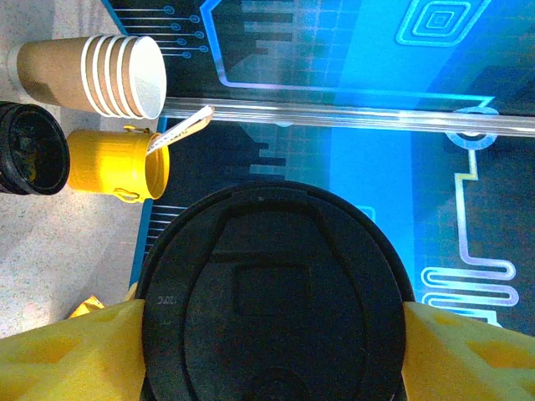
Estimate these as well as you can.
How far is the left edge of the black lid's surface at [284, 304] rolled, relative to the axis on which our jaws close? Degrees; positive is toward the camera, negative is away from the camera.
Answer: 0
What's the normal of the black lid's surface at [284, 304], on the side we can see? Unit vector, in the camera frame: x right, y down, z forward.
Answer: (-0.01, -0.29, -0.96)
